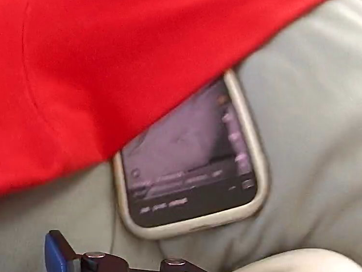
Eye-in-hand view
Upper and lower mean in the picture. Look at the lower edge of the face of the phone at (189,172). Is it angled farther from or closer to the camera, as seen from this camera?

Closer

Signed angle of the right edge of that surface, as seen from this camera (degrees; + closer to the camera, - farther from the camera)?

6

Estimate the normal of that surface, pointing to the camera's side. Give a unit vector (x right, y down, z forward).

(-0.14, -0.41, -0.90)

